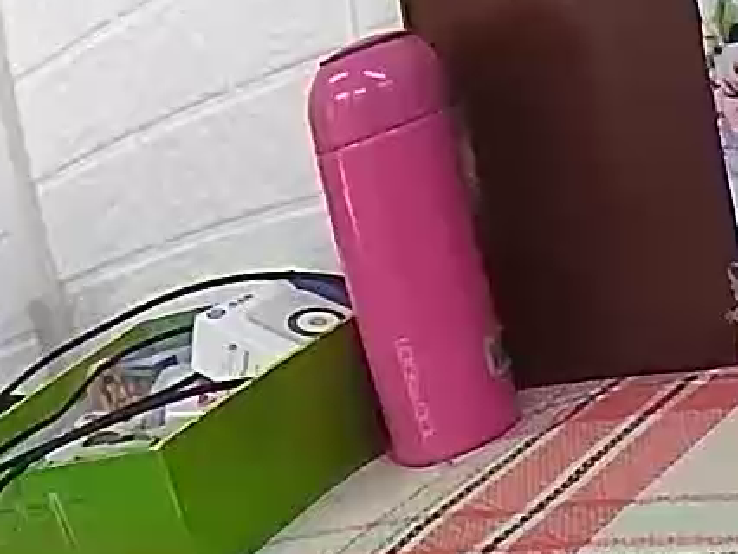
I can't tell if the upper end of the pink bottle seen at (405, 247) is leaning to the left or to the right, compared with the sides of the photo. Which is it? Left.
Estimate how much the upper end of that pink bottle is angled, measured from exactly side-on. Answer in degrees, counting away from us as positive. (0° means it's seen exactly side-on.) -5
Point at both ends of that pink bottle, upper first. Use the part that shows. (364, 40) and (460, 454)
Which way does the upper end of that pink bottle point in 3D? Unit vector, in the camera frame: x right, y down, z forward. (-0.31, -0.95, -0.10)
